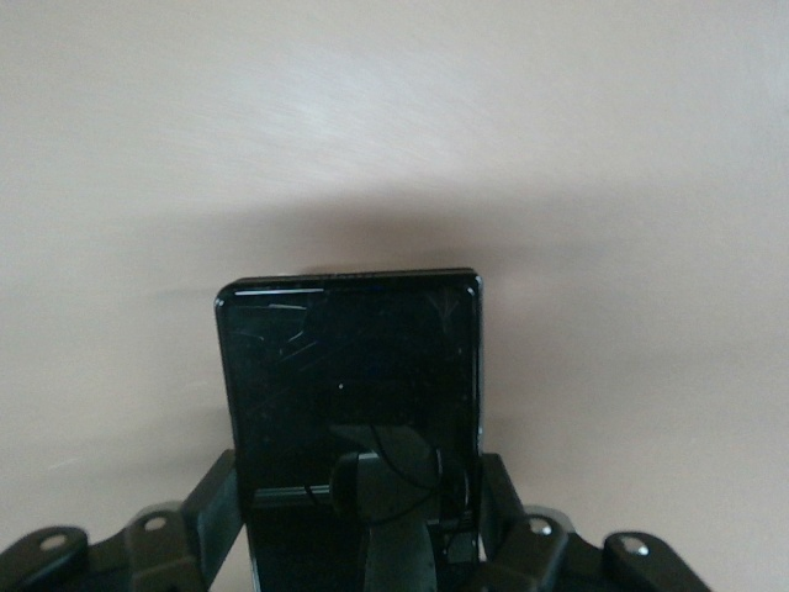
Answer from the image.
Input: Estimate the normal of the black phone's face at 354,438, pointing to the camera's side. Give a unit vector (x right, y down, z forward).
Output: [0.02, 0.22, -0.98]
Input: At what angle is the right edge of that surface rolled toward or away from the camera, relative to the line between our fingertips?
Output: 1 degree away.
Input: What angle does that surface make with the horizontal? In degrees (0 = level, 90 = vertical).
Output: 1 degree.
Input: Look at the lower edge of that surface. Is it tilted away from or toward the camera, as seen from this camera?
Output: Away.
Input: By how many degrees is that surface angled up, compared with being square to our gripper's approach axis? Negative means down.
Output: -6
